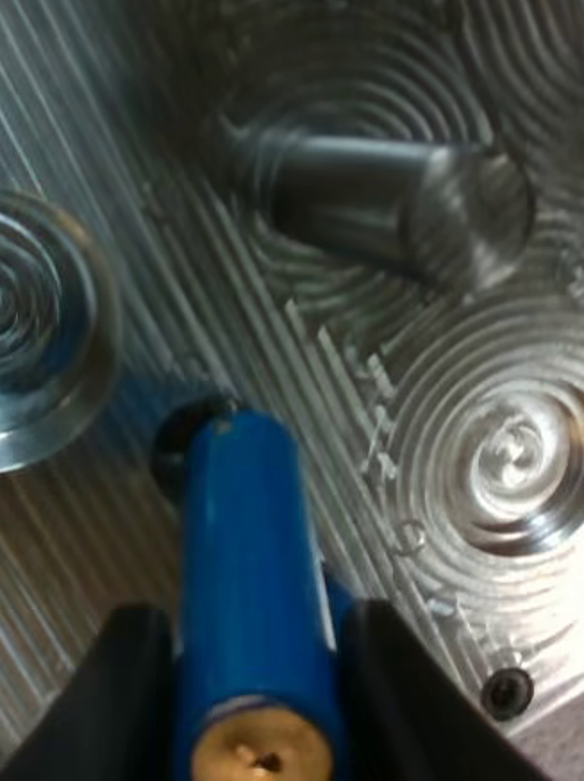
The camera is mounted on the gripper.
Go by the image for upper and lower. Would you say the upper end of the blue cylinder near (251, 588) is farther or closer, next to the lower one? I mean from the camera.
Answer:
farther
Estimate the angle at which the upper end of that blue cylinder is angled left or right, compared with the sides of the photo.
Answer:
left by 4°
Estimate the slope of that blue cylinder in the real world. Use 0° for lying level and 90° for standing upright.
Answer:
74°
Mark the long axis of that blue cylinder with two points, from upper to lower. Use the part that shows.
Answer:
(240, 412) and (263, 778)
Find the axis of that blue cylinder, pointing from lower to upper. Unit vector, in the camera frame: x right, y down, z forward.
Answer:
[-0.07, -0.35, 0.94]
